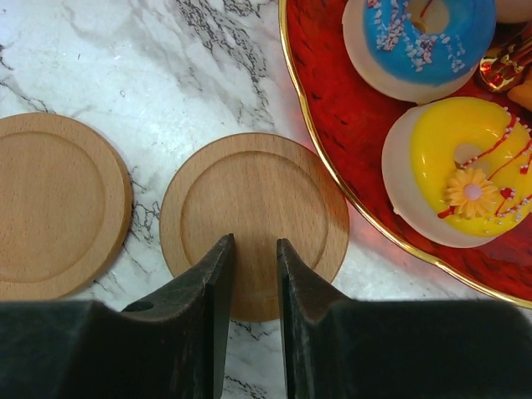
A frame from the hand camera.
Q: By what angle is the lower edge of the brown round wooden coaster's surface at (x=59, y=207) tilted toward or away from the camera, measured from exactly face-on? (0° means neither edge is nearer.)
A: 7° toward
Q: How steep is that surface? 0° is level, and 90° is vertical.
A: 4°
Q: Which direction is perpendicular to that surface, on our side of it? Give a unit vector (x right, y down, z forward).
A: x=0.05, y=-0.12, z=-0.99
